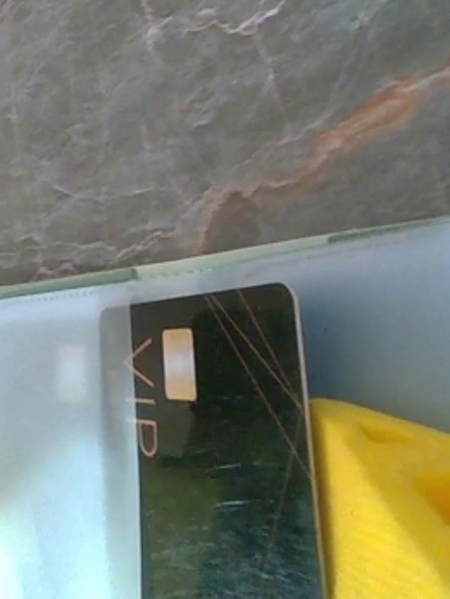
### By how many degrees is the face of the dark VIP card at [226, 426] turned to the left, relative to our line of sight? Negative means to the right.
32

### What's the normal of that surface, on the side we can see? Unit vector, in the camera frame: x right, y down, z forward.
x=-0.52, y=0.00, z=-0.85

